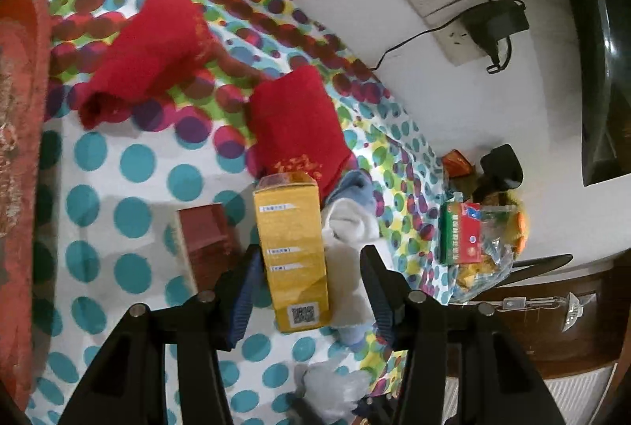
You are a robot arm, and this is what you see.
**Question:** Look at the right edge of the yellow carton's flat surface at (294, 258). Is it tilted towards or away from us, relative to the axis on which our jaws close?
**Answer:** away

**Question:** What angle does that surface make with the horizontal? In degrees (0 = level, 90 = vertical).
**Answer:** 31°

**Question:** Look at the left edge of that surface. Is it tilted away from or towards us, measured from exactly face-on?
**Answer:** towards

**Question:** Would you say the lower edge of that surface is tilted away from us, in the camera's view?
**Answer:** yep

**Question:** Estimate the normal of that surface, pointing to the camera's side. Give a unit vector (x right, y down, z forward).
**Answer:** [0.23, 0.19, -0.95]

